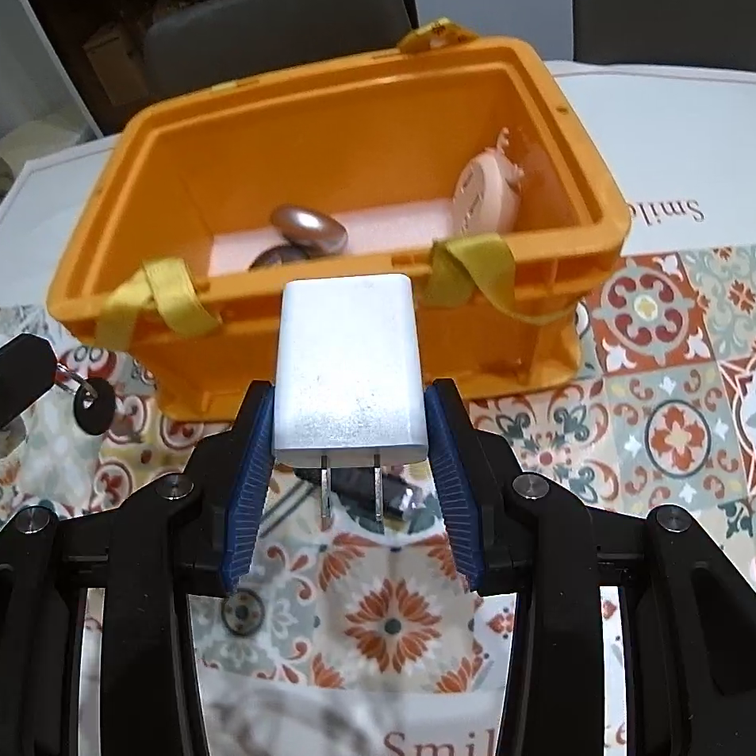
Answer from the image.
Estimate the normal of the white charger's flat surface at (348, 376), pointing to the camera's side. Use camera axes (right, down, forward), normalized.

x=-0.02, y=-0.37, z=-0.93

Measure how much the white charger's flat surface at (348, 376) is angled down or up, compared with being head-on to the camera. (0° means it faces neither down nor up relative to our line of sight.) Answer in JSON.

{"direction": "up", "degrees": 22}

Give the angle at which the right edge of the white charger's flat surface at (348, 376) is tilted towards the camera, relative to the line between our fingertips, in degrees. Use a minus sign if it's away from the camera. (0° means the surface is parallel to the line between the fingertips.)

4

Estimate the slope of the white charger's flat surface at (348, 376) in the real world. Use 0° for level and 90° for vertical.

9°

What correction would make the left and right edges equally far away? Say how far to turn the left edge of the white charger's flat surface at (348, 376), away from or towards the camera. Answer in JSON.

{"turn": "towards", "degrees": 4}

